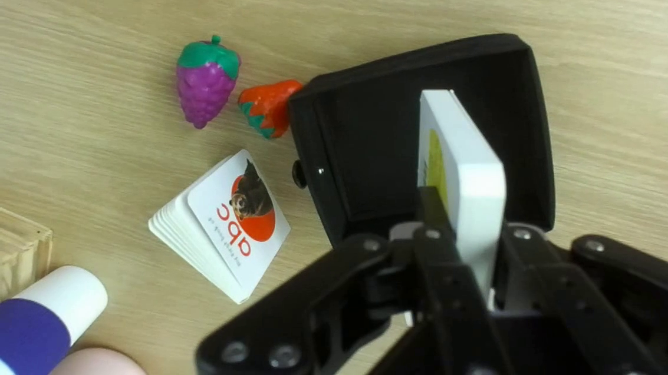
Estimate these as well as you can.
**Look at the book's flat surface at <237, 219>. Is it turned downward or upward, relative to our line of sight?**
Up.

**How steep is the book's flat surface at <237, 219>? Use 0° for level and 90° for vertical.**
89 degrees.

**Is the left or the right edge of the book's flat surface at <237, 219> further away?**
Right.

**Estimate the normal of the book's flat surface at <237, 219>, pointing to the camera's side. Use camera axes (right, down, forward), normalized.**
[0.87, -0.31, -0.38]

